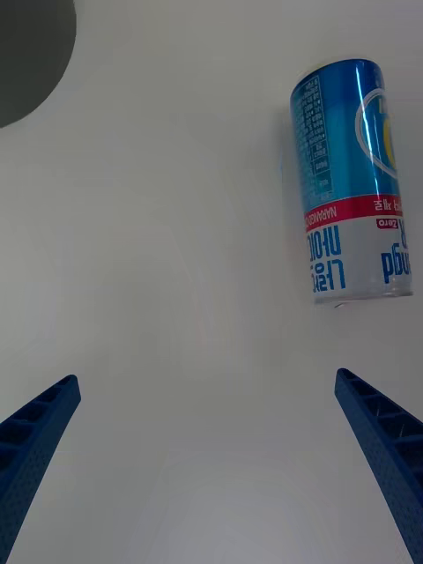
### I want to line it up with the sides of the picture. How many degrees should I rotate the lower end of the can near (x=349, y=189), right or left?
turn it 6 degrees left

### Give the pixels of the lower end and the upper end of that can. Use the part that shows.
(x=360, y=301) and (x=335, y=63)

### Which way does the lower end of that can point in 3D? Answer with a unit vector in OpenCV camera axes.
(0.08, 0.99, -0.07)

